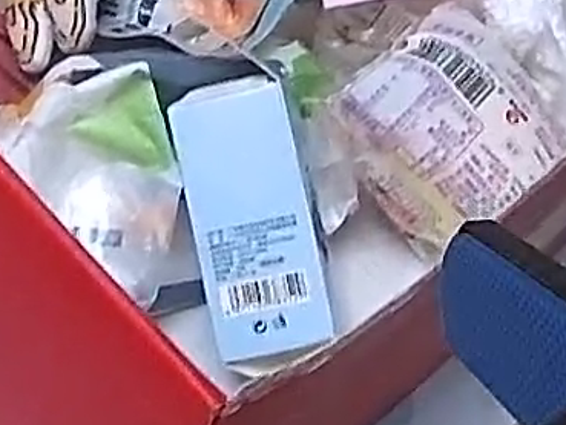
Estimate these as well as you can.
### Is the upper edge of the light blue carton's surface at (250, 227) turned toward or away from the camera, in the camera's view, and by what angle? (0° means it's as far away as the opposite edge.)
toward by 4°

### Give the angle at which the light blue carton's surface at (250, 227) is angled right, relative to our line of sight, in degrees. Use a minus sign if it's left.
-5

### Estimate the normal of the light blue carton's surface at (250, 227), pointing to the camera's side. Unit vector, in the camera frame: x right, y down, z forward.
(-0.05, 0.05, -1.00)

